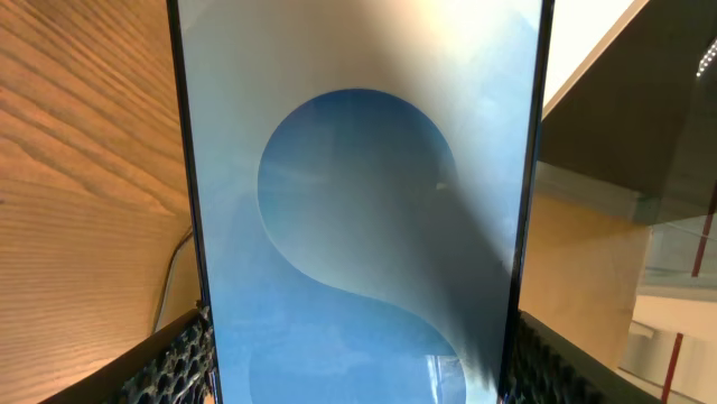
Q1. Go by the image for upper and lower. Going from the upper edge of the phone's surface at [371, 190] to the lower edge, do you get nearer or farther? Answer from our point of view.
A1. farther

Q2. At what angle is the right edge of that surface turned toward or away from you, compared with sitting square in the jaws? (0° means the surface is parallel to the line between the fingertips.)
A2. 0 degrees

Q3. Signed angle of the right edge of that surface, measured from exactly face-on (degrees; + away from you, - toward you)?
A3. 2

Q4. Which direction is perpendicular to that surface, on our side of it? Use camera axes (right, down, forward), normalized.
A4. [-0.01, 0.24, -0.97]

